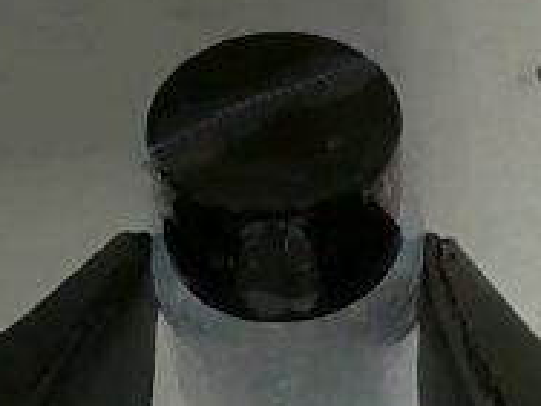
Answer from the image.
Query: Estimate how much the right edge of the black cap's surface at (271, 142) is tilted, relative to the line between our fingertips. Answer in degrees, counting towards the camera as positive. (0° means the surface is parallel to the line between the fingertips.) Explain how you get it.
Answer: Normal (right, down, forward): x=-0.08, y=-0.53, z=-0.84
Line between the fingertips: x=1.00, y=0.01, z=-0.06
Result: 2
